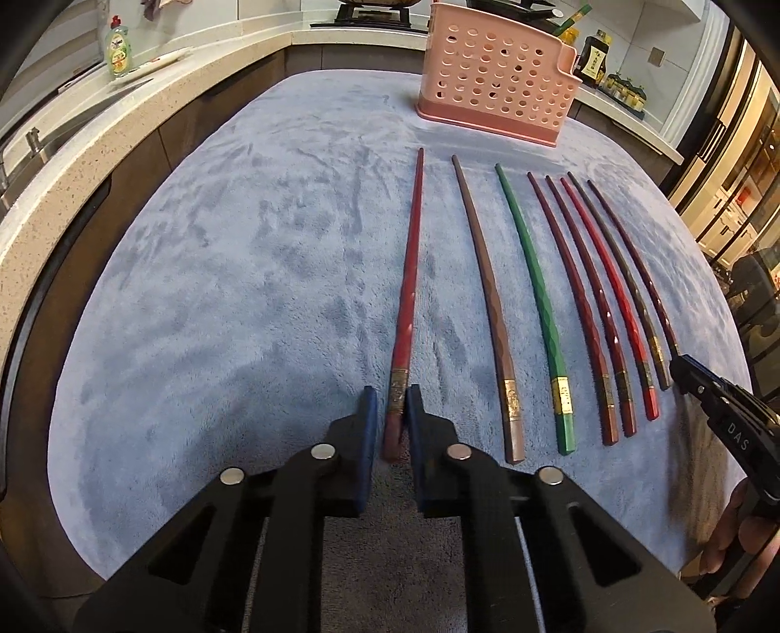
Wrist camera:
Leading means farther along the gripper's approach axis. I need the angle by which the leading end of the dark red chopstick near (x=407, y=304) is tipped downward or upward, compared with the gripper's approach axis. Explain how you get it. Ends: upper (x=421, y=147); lower (x=389, y=461)
Axis, lower to upper (right, down, forward): x=0.11, y=-0.85, z=0.51
Fingers: x=-0.01, y=-0.27, z=0.96
Result: 44 degrees up
